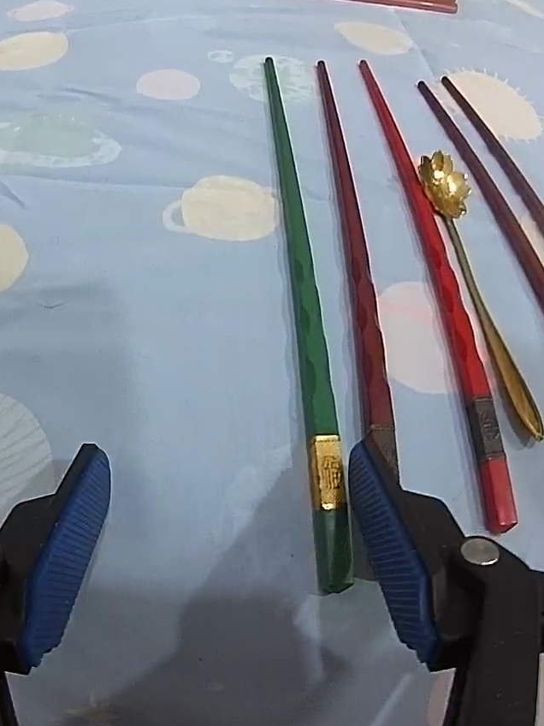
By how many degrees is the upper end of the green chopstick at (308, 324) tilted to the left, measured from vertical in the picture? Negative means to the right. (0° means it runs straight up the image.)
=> 7
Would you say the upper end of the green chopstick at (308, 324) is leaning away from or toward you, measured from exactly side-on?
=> away
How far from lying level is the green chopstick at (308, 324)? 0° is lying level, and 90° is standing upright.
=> 1°
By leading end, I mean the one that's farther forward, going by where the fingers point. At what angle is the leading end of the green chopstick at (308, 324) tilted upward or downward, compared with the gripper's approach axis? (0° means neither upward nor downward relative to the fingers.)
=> 39° up
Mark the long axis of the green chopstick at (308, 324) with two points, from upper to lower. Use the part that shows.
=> (266, 57) and (336, 592)
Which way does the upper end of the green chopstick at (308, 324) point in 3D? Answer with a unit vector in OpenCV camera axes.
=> x=-0.07, y=-0.86, z=0.50
